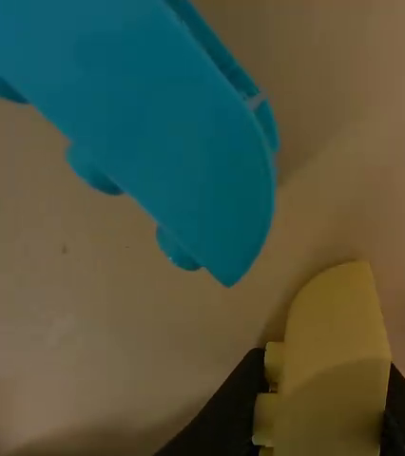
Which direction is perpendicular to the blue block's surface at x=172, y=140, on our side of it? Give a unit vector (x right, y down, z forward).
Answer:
x=-0.19, y=0.40, z=-0.90
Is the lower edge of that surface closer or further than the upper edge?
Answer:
Further
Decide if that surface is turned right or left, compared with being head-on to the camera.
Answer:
Left
